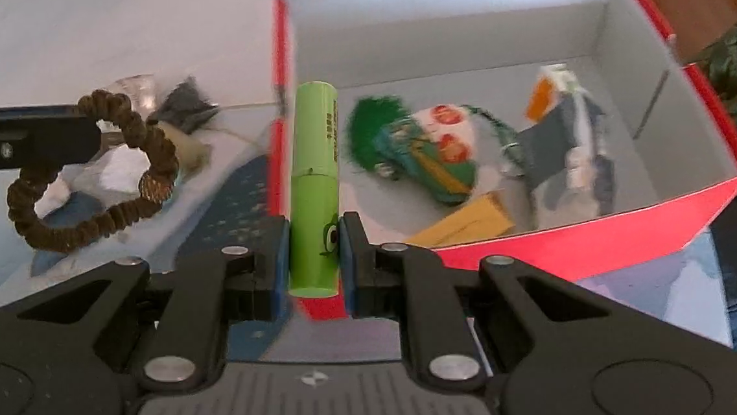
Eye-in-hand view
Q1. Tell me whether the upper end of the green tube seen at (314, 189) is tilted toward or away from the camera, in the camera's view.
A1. Away from the camera

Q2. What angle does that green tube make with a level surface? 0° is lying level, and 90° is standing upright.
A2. 1 degree

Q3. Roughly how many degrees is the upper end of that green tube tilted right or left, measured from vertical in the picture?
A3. Right by 2 degrees

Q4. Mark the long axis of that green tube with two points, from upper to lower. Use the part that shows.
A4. (317, 81) and (311, 297)

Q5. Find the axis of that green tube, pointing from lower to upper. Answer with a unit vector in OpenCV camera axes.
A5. (-0.04, -0.87, 0.49)

